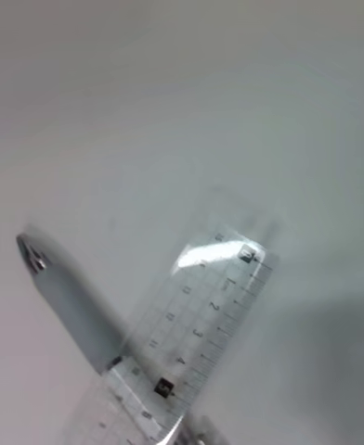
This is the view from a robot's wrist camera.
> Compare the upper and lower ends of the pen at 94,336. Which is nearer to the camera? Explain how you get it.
Ends: lower 164,437; upper 22,233
Axis, upper to lower (right, down, forward): (0.57, 0.78, -0.26)
Result: the lower end
